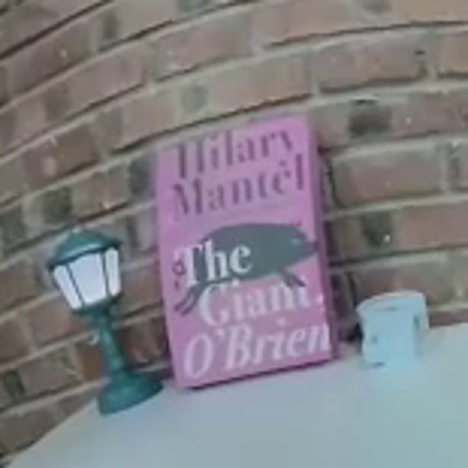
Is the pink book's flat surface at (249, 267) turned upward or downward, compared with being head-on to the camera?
Up.
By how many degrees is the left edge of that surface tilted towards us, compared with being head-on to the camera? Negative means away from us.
-23
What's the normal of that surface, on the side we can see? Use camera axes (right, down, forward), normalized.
(-0.40, -0.27, -0.88)
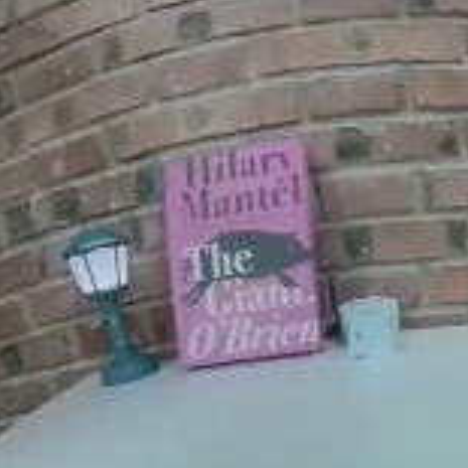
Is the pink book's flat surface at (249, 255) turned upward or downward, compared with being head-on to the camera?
Up.
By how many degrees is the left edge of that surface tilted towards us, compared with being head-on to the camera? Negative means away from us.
-16
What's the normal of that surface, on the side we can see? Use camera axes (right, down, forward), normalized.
(-0.30, -0.29, -0.91)
